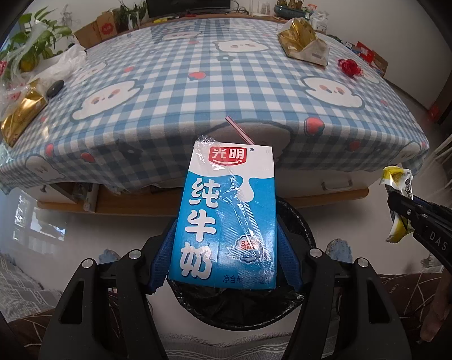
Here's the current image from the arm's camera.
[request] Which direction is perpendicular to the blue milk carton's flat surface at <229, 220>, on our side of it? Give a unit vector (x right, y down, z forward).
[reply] x=0.02, y=-0.51, z=-0.86
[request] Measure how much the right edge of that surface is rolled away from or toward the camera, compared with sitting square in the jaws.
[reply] 0 deg.
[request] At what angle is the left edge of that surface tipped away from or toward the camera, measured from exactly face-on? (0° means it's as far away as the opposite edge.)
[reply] 2 deg toward.
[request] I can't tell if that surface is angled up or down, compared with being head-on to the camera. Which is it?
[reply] Up.
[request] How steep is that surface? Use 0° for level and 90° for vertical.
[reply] 3 deg.
